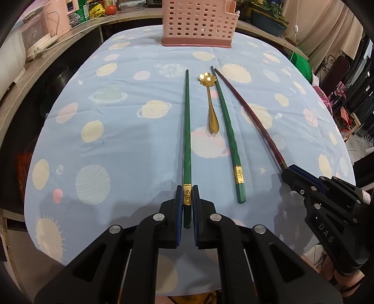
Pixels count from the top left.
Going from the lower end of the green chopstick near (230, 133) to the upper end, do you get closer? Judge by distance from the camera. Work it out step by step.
Ends: upper (211, 66); lower (242, 203)
Axis, lower to upper (right, down, forward): x=-0.04, y=-0.89, z=0.45
Result: No.
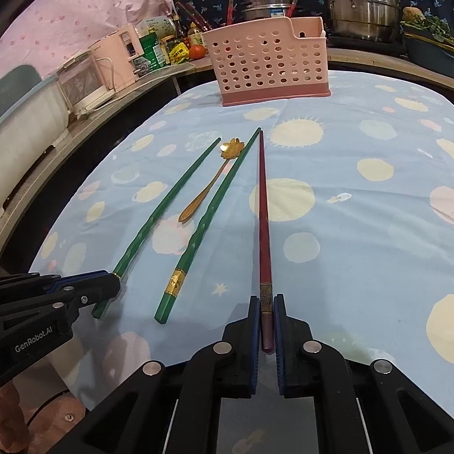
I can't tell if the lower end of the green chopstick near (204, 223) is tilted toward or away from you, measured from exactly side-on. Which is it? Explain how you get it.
Ends: lower (158, 322); upper (259, 128)
Axis, upper to lower (right, down, forward): x=-0.35, y=0.77, z=-0.53
Result: Toward me.
